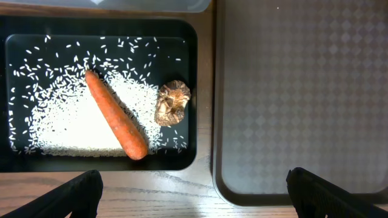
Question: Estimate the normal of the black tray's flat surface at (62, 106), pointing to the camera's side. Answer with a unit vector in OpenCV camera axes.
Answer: x=0.04, y=0.05, z=-1.00

